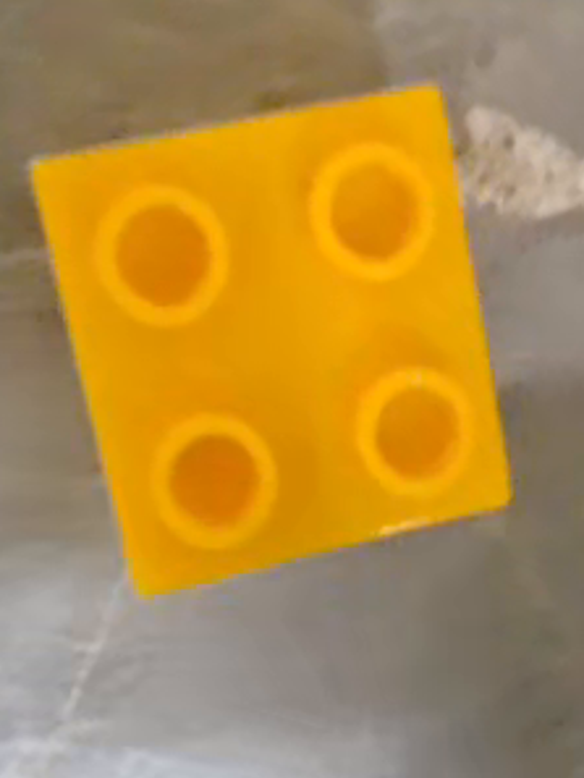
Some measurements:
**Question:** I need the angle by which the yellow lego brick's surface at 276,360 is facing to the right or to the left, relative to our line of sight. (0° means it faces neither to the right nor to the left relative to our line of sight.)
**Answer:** 8° right

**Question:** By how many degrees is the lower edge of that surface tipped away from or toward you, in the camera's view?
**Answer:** 5° away

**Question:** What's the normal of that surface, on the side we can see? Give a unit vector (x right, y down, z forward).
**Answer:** [0.14, 0.10, -0.99]

